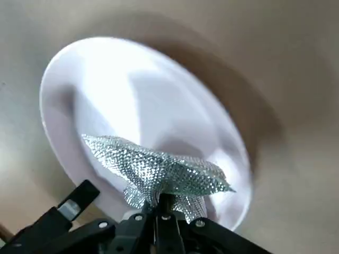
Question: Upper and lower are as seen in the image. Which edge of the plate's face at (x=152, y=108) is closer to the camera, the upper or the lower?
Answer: Upper.

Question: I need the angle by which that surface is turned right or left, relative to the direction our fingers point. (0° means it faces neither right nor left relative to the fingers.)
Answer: Left by 29 degrees.

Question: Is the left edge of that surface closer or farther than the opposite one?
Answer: Farther.

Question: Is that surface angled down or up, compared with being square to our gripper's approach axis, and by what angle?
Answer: Down by 26 degrees.

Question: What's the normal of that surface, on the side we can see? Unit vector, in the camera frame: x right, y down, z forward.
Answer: (-0.45, 0.48, -0.75)

